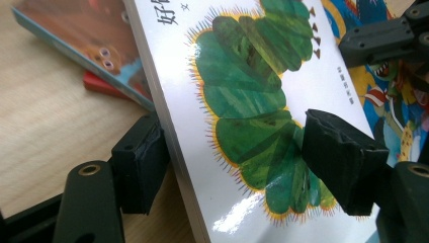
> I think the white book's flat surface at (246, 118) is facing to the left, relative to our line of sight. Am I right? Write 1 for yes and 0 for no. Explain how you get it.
Normal (right, down, forward): [0.44, -0.19, -0.88]
Result: 0
